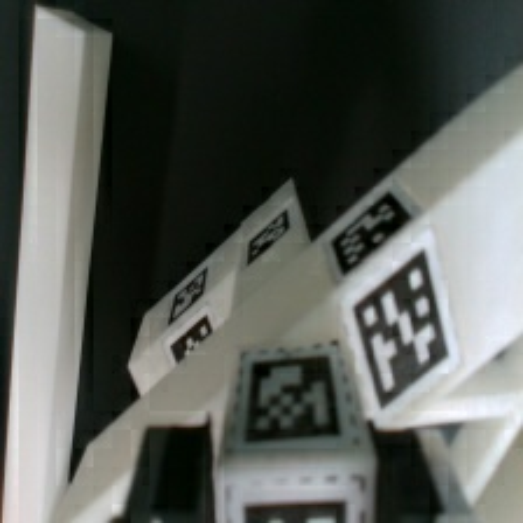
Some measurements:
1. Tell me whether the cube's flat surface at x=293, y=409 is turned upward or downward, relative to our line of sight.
upward
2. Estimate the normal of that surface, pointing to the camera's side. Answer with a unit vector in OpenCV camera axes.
x=-0.02, y=-0.94, z=-0.34
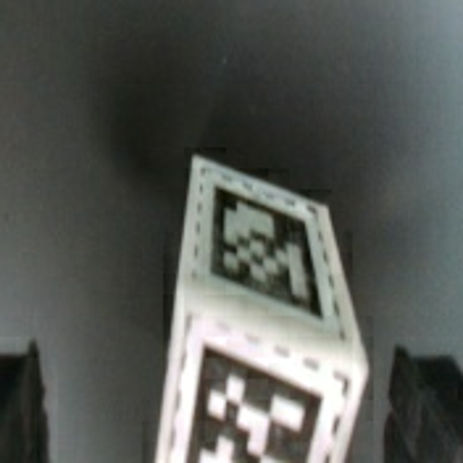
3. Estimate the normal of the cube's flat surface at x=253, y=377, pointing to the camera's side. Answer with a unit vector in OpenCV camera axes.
x=-0.02, y=0.47, z=-0.88
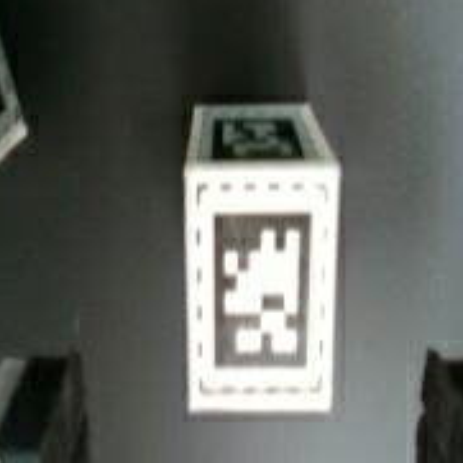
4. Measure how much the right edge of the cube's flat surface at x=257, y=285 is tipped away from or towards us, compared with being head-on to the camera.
4° away from us
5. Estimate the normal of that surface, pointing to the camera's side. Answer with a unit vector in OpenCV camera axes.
x=0.01, y=0.37, z=-0.93
